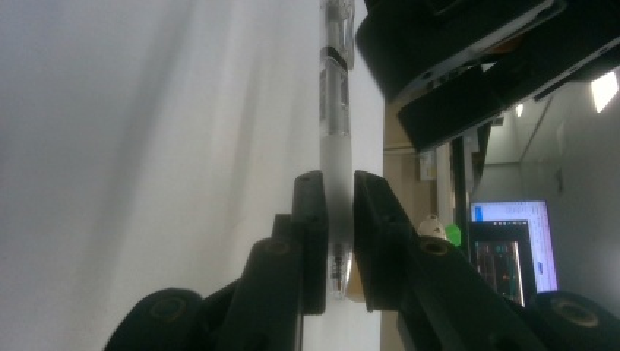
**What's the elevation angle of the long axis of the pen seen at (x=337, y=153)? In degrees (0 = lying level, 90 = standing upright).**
4°

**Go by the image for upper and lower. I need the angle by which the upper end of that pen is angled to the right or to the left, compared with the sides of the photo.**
left by 1°

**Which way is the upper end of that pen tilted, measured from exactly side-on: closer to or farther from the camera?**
farther

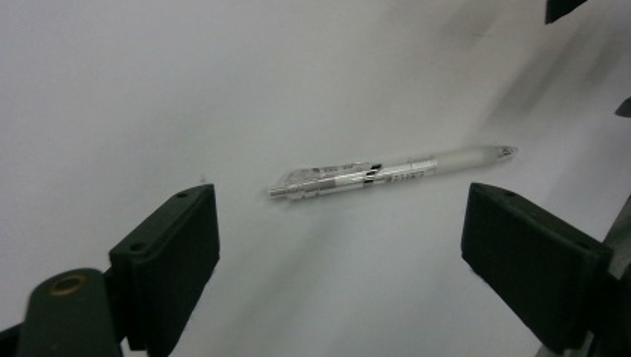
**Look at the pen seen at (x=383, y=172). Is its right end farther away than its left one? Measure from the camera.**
yes

